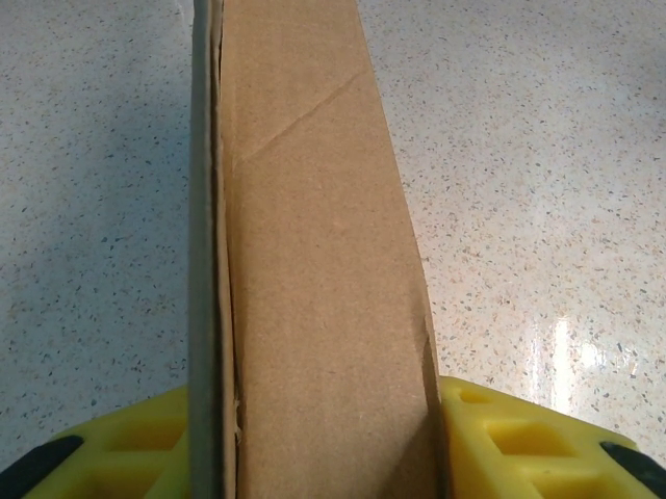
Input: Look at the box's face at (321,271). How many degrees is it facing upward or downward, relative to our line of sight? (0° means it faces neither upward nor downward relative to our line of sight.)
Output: up by 25°
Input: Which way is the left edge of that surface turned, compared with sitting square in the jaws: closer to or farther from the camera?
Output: closer
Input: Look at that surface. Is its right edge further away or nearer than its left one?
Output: further away
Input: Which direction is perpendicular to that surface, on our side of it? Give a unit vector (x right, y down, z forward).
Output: x=0.18, y=-0.47, z=-0.86
